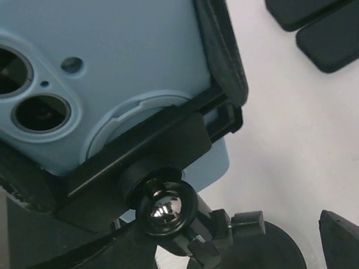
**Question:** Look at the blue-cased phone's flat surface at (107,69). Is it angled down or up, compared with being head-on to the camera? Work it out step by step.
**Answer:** Normal (right, down, forward): (0.45, 0.57, -0.68)
Result: down

